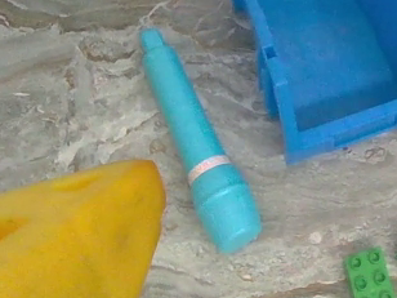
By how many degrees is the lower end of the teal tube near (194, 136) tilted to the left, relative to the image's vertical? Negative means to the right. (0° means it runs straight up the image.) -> -25
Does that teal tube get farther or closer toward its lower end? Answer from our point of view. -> Closer.
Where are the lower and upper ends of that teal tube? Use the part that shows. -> (244, 245) and (145, 29)
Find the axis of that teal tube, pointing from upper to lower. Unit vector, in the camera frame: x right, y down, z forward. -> (0.38, 0.79, -0.49)
